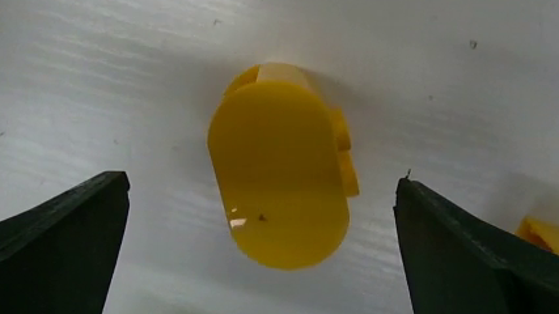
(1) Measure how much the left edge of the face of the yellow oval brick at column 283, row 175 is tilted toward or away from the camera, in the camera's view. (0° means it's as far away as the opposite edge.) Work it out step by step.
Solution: Normal (right, down, forward): (-0.02, 0.34, -0.94)
Result: 1° away
